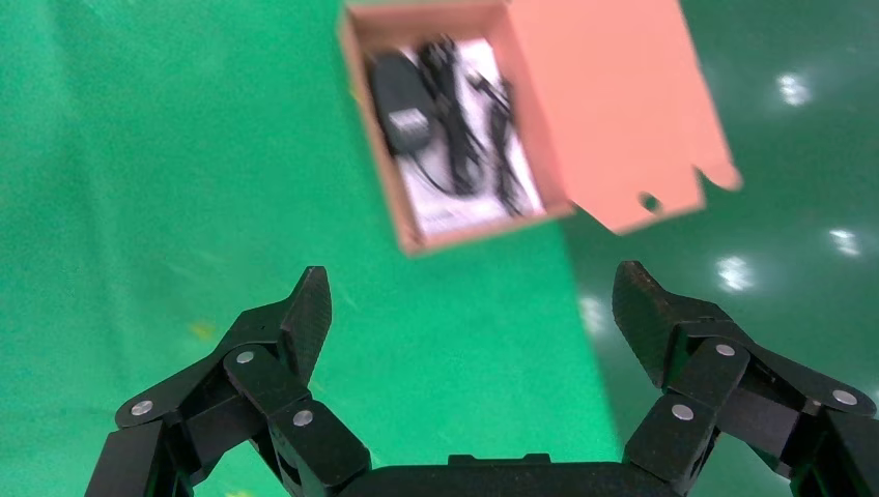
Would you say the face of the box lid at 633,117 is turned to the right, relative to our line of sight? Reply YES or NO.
YES
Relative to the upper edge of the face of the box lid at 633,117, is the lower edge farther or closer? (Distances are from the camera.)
closer
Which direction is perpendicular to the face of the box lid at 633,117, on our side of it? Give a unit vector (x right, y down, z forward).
[0.23, -0.12, -0.97]
